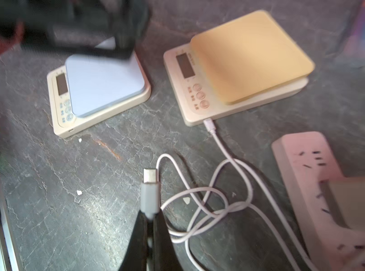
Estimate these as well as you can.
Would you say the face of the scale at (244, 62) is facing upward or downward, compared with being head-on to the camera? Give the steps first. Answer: Normal (right, down, forward): [0.04, -0.32, -0.95]
Result: Up.
